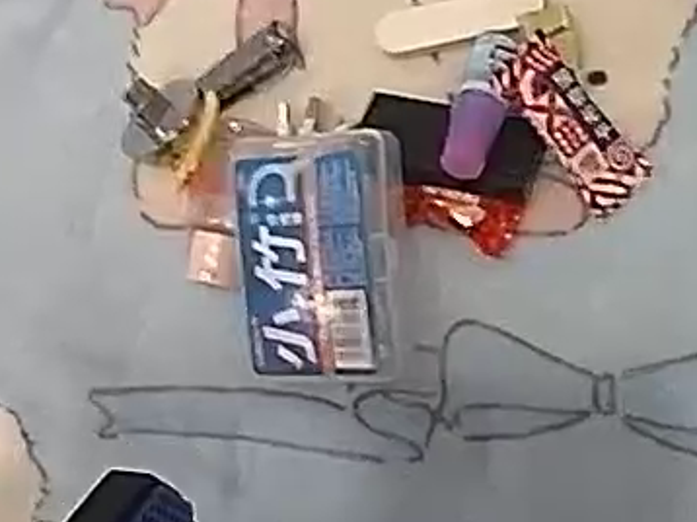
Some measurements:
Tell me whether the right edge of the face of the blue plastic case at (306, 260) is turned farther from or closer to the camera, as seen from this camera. closer
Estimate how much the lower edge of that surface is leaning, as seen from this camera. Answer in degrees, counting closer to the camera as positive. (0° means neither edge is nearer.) -7
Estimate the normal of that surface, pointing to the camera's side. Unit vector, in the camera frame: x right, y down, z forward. x=-0.33, y=0.12, z=-0.94
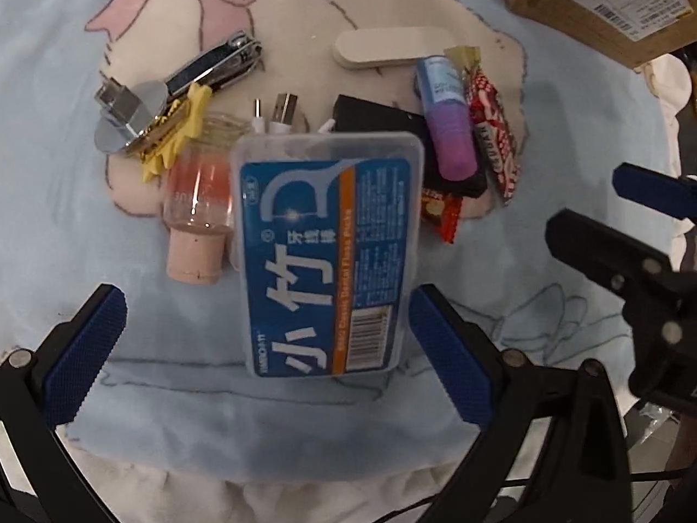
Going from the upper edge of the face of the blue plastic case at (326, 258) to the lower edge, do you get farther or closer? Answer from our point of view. farther
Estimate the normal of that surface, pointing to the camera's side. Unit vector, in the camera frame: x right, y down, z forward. x=0.20, y=0.40, z=-0.90
